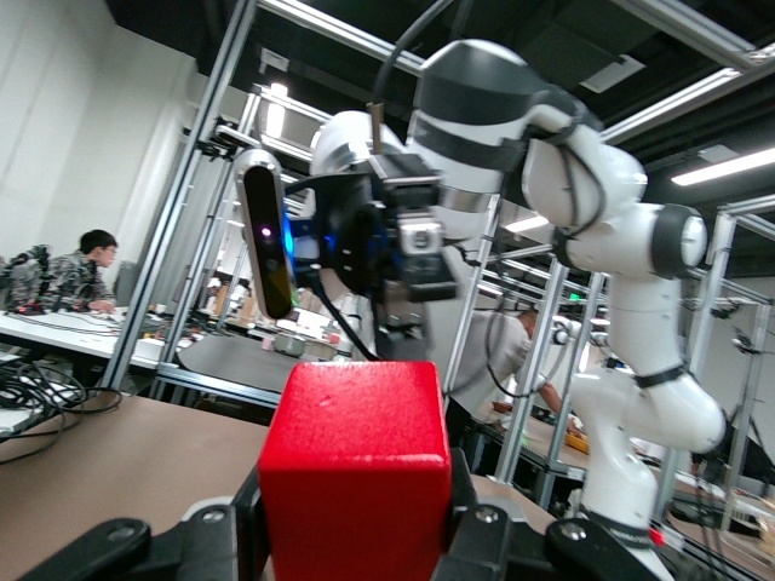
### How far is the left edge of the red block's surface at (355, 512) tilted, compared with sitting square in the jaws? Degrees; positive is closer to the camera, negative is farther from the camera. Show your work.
Normal (right, down, forward): (-0.02, 0.34, -0.94)
Line between the fingertips: (1.00, -0.02, -0.01)
Result: -1

